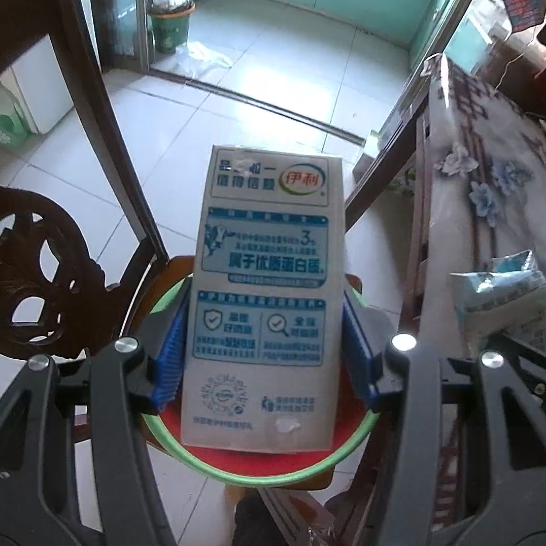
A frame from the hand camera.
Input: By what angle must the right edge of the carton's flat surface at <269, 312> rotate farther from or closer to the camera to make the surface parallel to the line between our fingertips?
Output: Turn it 3 deg closer to the camera
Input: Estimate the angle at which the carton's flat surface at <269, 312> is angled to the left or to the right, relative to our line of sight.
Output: 4 deg right
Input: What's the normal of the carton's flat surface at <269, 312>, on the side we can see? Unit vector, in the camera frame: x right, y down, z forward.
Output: (0.08, -0.09, -0.99)
